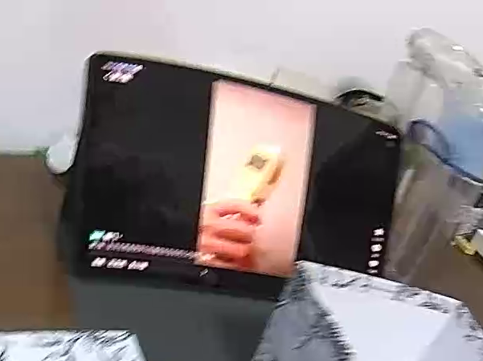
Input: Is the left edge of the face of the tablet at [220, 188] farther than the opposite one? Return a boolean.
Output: False
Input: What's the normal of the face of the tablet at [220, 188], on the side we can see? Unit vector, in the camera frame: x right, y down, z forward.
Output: (0.39, 0.06, -0.92)
